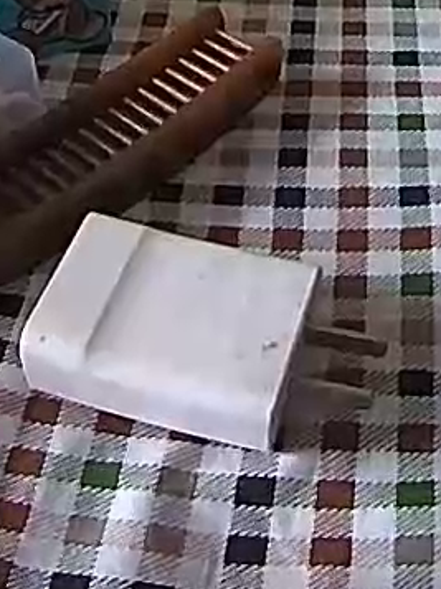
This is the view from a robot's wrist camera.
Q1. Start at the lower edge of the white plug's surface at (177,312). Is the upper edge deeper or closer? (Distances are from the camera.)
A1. Deeper

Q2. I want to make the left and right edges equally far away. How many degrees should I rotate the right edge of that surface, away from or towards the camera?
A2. 0 degrees

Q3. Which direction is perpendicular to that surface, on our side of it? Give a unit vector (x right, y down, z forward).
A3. [0.02, -0.53, -0.84]

